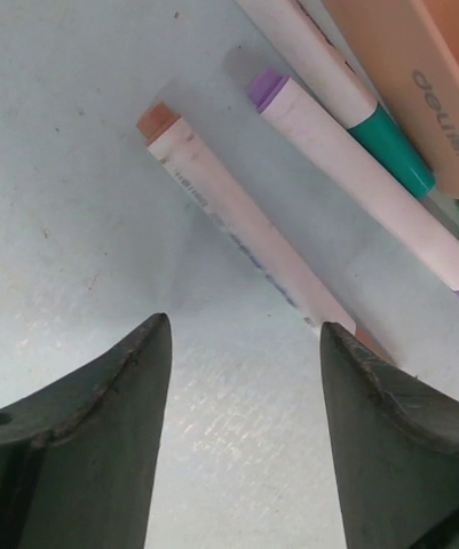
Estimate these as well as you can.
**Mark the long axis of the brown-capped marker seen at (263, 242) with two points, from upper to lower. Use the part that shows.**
(142, 114) and (381, 367)

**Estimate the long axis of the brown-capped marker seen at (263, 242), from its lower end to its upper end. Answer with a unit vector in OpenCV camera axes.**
x=-0.67, y=-0.66, z=-0.33

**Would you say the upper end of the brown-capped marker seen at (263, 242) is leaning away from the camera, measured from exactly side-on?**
No

